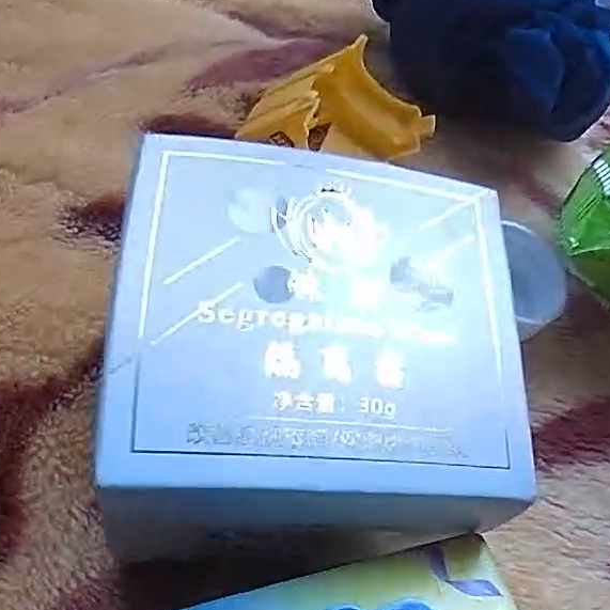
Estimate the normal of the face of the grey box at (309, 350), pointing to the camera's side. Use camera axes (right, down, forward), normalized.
[0.23, -0.48, -0.85]
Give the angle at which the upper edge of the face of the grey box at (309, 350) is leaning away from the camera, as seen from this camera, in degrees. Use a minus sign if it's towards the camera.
26
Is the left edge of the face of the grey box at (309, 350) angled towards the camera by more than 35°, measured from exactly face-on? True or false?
False.
